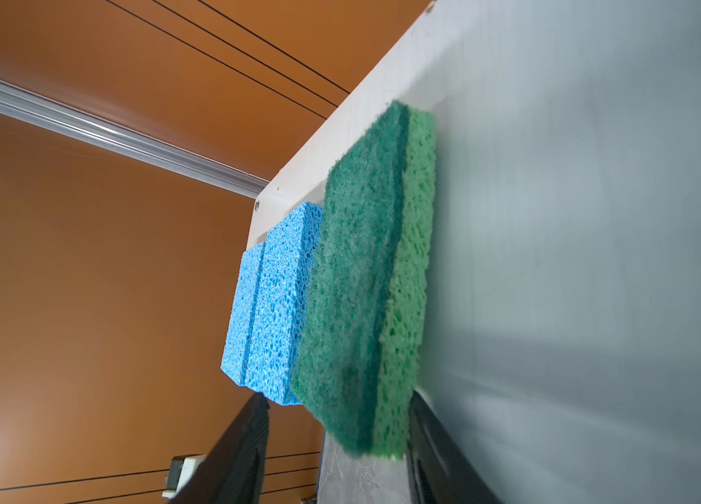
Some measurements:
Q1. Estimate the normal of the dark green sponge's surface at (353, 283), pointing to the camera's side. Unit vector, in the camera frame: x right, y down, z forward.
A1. x=-0.85, y=-0.21, z=-0.49

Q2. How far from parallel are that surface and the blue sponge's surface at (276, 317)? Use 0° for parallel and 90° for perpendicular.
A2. 4 degrees

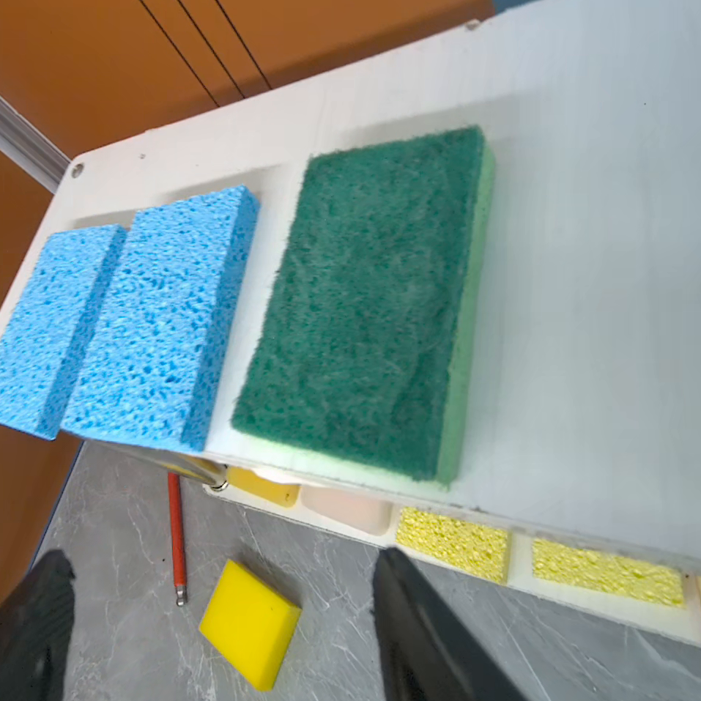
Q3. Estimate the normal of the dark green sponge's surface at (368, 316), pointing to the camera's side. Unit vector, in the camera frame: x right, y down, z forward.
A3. x=-0.36, y=-0.39, z=-0.85

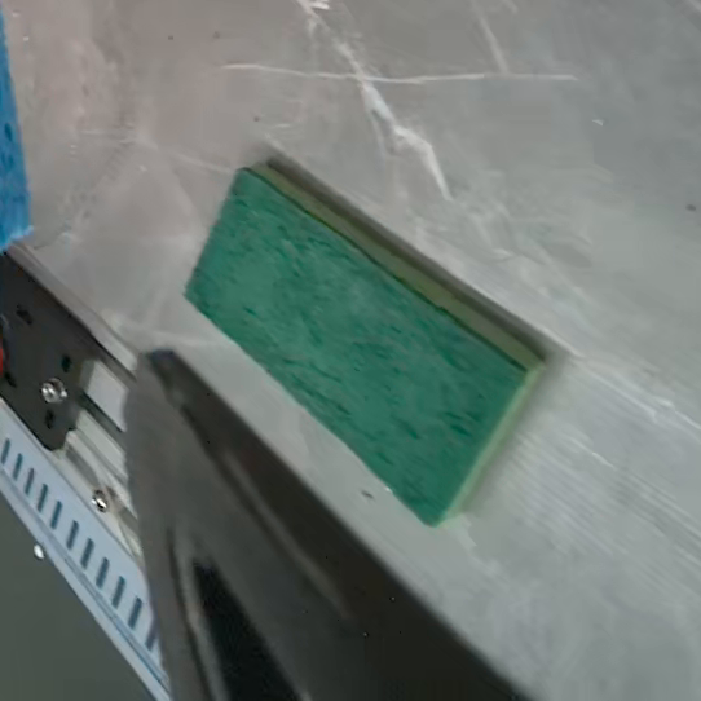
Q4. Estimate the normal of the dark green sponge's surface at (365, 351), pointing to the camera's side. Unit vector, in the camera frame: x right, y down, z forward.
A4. x=-0.47, y=0.19, z=-0.86

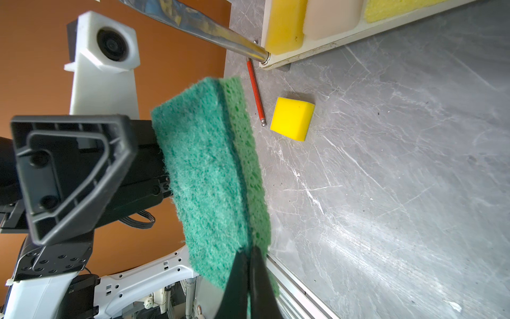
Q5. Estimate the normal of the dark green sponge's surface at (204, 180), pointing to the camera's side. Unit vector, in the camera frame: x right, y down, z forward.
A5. x=-0.53, y=0.25, z=-0.81

